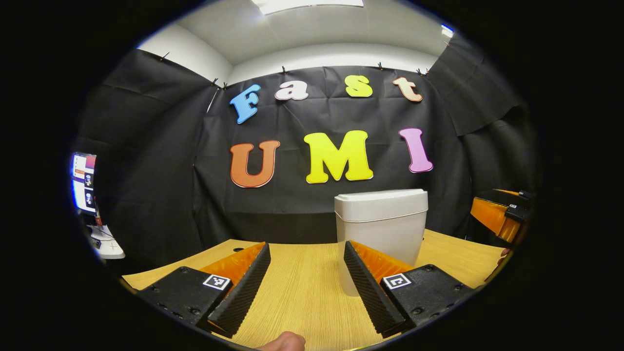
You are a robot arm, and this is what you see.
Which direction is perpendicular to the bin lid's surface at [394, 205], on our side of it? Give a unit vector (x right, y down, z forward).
x=-0.02, y=-0.06, z=-1.00

